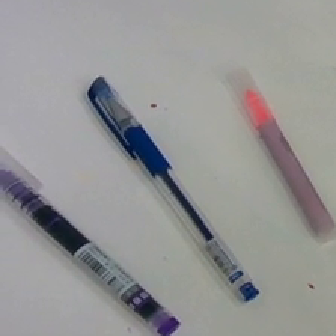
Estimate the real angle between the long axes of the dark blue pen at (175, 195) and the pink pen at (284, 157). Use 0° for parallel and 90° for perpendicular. 8°
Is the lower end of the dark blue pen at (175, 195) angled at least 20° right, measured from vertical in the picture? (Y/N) Y
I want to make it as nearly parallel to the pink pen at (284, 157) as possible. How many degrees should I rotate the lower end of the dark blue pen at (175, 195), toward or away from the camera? Turn it 3° toward the camera
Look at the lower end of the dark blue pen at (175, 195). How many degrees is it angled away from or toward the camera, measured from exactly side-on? 22° toward the camera
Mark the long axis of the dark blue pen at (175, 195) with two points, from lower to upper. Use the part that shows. (252, 299) and (91, 80)
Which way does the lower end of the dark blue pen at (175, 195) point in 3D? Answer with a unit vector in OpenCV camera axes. x=0.50, y=0.77, z=-0.40
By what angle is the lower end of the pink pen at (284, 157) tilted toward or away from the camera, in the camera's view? 23° toward the camera
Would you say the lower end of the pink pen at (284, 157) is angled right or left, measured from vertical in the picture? Right
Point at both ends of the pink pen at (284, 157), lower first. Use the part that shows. (331, 239) and (236, 72)
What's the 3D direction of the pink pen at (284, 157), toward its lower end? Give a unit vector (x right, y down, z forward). x=0.37, y=0.82, z=-0.44
